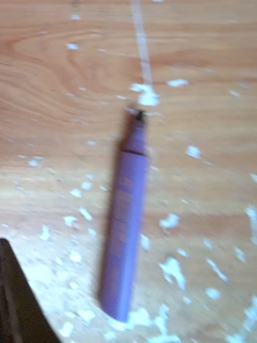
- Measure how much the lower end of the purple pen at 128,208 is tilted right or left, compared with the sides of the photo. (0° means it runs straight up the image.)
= 7° left.
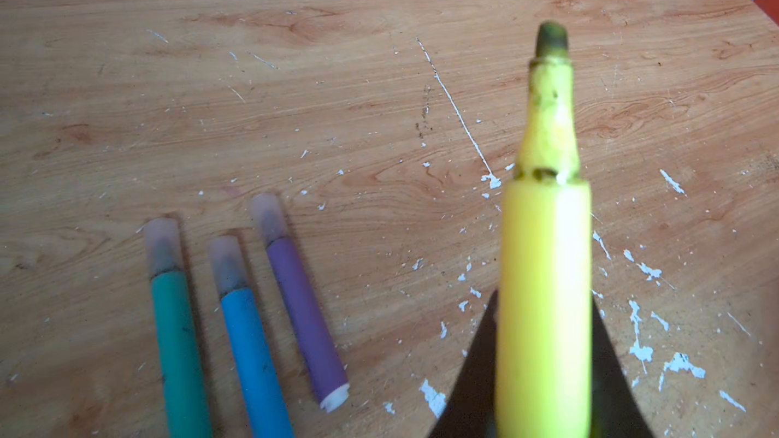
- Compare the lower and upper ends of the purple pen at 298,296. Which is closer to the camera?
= Lower.
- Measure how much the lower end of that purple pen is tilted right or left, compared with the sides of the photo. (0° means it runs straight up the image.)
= 20° right.
